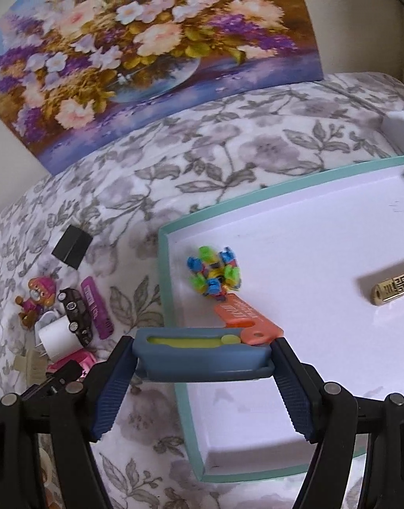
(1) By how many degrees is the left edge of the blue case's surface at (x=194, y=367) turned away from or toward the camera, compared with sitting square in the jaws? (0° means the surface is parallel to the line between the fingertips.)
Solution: 2° away from the camera
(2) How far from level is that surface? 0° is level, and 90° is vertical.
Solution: 41°
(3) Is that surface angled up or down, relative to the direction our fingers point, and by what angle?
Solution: 2° down
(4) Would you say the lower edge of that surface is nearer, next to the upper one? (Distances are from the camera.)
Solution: no
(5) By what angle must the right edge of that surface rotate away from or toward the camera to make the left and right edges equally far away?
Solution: turn it 3° away from the camera
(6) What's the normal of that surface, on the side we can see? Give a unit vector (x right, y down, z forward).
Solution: [-0.02, 0.20, -0.98]
